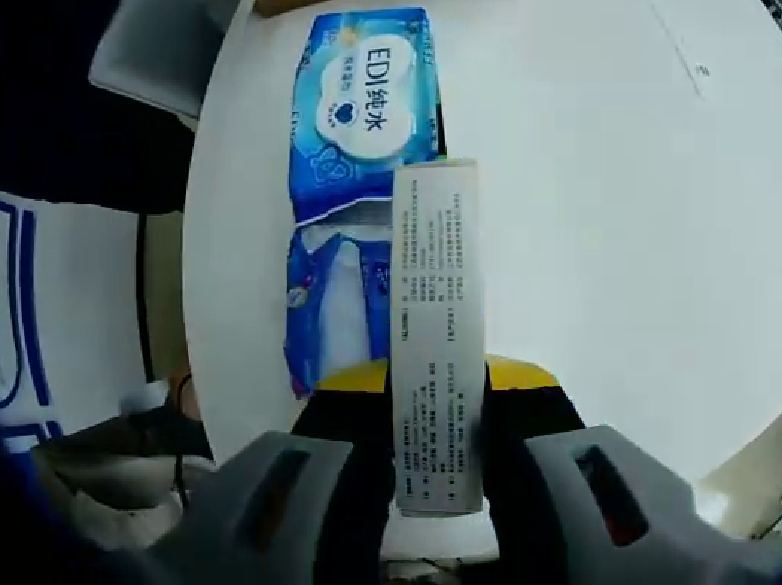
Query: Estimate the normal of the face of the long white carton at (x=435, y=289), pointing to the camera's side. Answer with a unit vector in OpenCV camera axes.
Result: x=-0.23, y=-0.12, z=-0.97
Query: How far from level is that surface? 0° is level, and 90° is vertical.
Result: 10°
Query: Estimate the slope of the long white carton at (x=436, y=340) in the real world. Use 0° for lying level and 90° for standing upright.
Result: 10°
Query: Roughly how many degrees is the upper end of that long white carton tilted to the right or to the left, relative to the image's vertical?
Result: 1° to the left
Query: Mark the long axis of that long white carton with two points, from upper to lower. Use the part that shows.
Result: (x=434, y=161) and (x=439, y=514)
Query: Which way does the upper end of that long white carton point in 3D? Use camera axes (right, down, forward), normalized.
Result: x=0.02, y=-0.99, z=0.14
